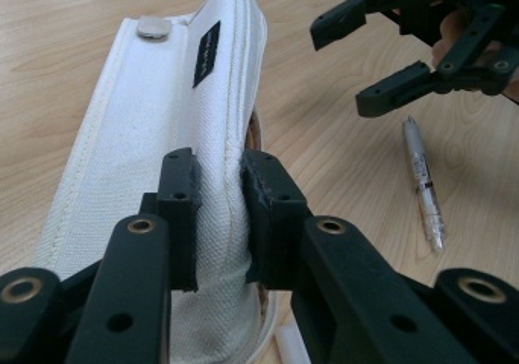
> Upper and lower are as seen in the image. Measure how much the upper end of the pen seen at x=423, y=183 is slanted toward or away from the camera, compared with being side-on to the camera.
away by 37 degrees
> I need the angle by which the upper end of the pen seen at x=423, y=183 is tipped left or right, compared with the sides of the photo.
left by 14 degrees
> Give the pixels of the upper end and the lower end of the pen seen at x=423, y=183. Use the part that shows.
x=407, y=118 and x=439, y=251
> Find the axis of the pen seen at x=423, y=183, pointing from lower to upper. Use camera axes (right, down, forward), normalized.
x=0.09, y=-0.79, z=0.60
